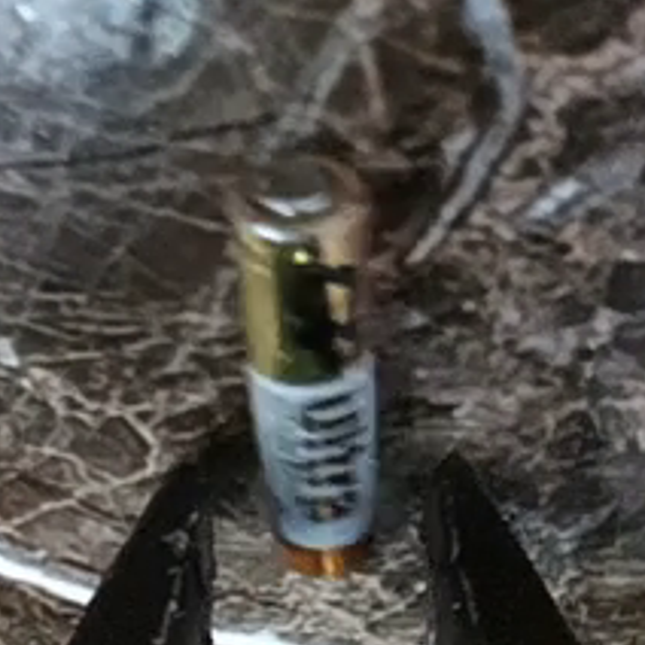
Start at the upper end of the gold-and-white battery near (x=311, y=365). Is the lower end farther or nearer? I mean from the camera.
farther
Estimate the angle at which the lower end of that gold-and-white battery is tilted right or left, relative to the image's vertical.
5 deg right
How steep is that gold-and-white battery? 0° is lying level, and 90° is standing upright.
4 deg
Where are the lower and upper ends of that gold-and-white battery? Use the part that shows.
(x=328, y=574) and (x=295, y=156)
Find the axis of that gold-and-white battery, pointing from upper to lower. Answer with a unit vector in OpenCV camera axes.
x=0.05, y=0.79, z=0.61
